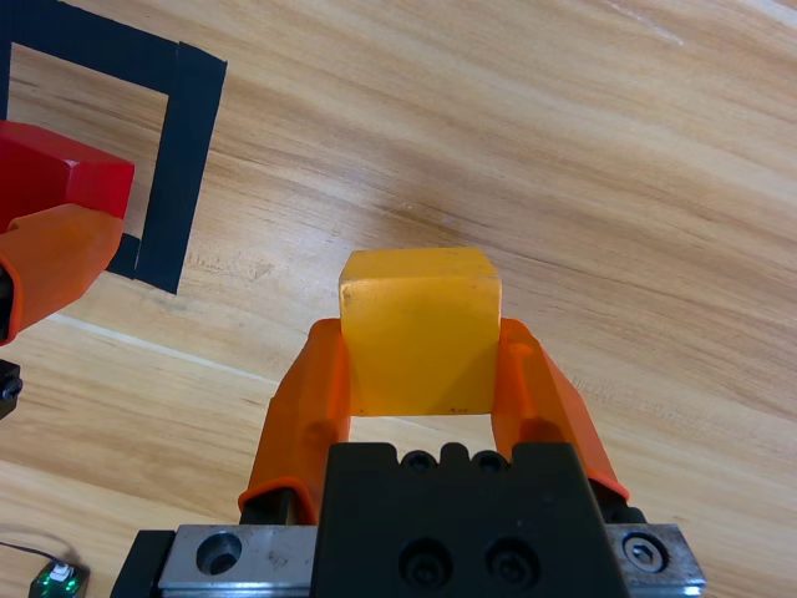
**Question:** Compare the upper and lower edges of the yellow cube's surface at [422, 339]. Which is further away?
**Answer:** Lower

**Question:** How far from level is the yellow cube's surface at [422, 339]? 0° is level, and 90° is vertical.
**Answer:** 5 degrees

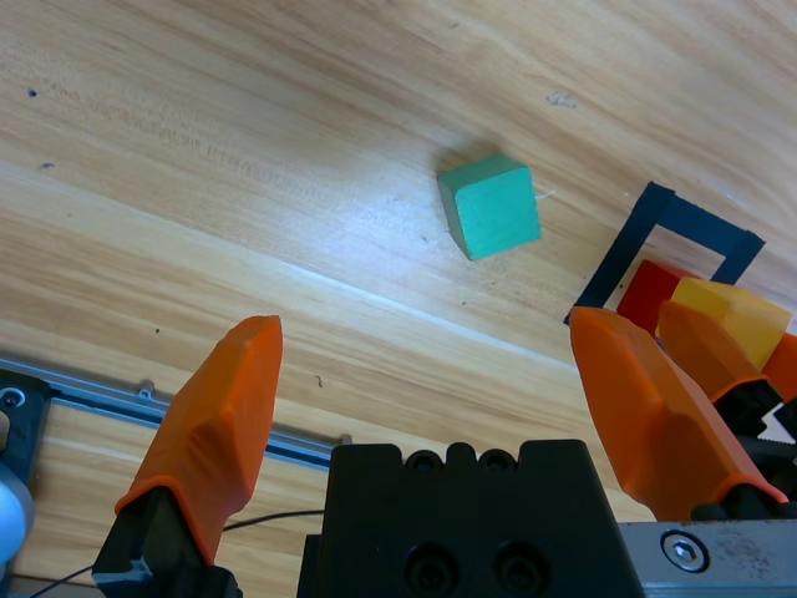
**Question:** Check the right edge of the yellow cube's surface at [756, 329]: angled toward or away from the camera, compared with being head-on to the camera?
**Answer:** Away

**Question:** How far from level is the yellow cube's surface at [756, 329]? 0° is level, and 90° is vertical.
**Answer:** 3 degrees

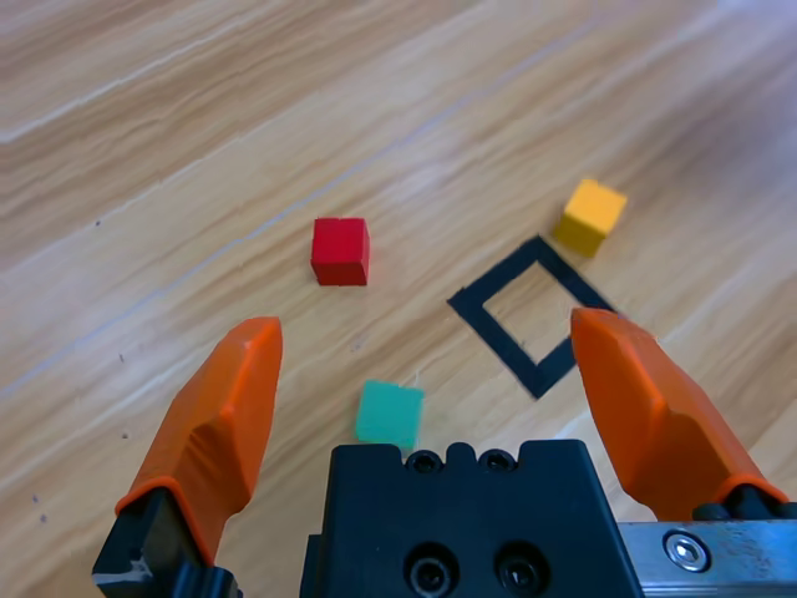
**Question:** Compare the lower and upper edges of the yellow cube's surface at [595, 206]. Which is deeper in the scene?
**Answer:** Upper

